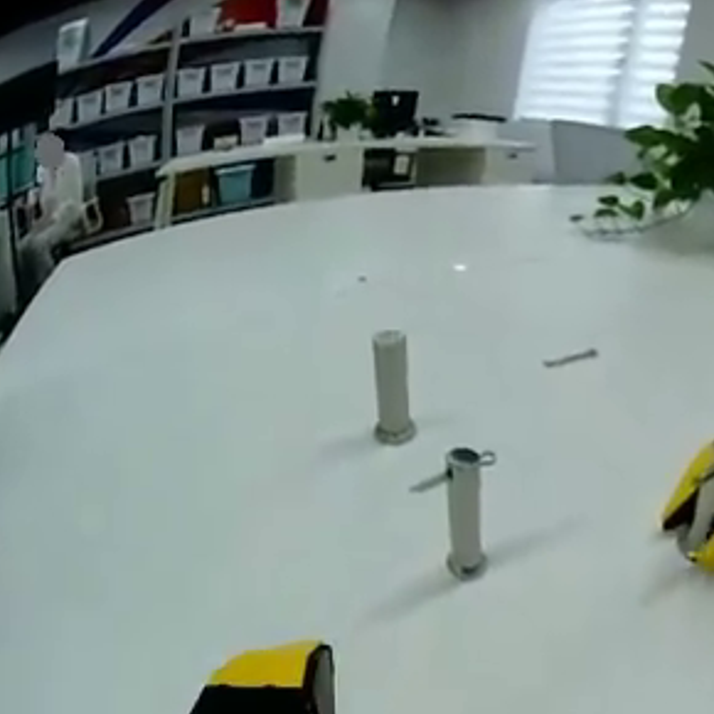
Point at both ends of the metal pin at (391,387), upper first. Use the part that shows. (391,330) and (394,444)
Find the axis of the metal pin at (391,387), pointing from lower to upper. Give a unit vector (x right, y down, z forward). (-0.05, -0.90, -0.42)
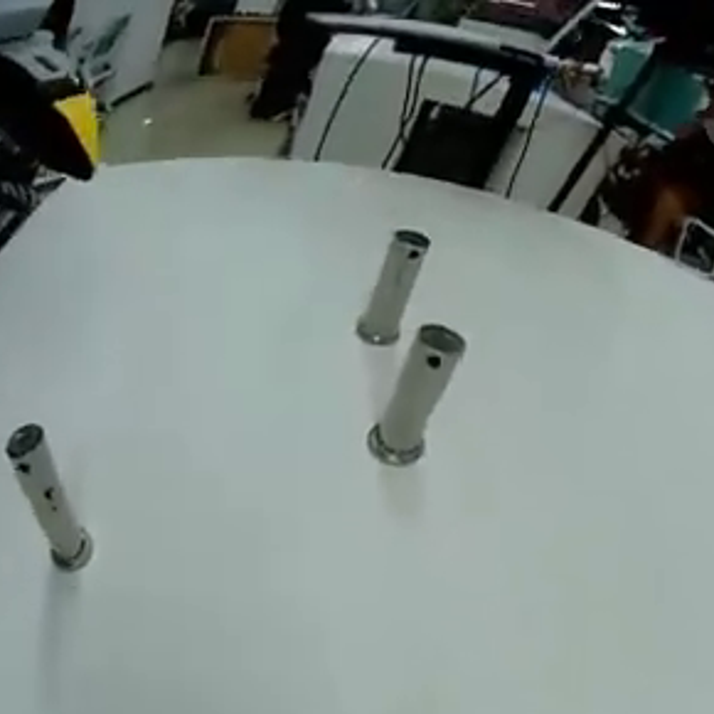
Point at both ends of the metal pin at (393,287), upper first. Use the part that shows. (415,231) and (373,344)
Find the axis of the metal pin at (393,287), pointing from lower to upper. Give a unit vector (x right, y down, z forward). (0.21, -0.77, -0.60)
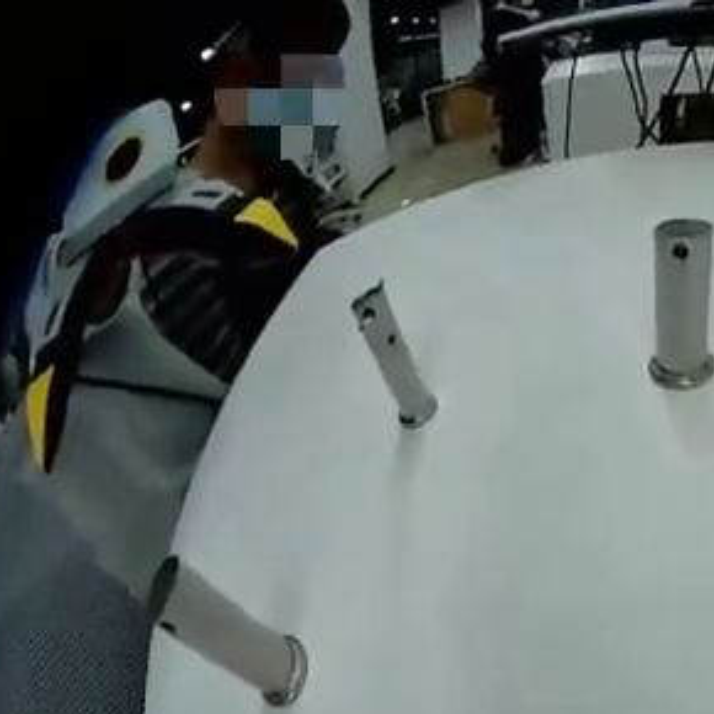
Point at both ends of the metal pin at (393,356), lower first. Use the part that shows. (425,421) and (364,291)
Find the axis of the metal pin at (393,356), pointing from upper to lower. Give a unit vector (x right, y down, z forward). (0.47, 0.76, 0.45)
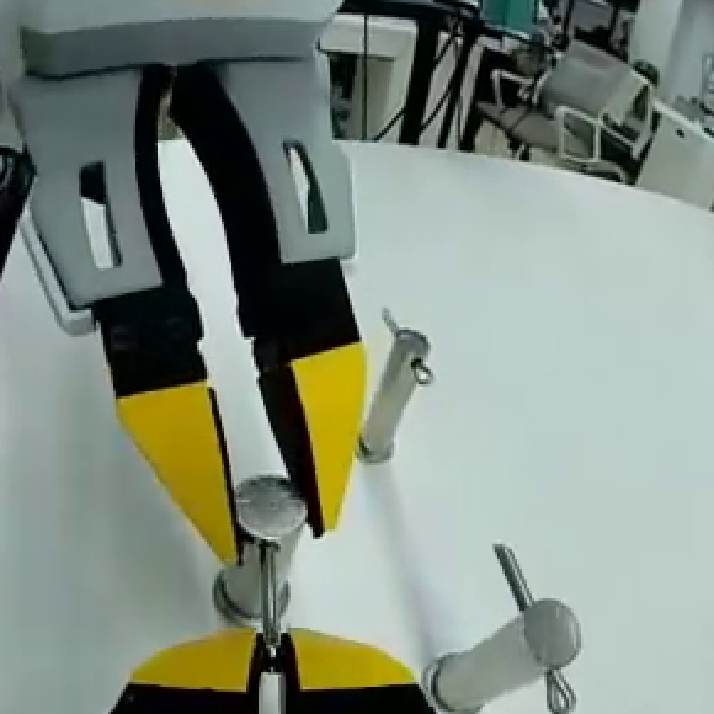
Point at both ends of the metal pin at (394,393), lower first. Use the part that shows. (366,461) and (421,324)
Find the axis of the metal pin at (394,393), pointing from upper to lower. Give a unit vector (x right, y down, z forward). (-0.23, 0.73, 0.64)
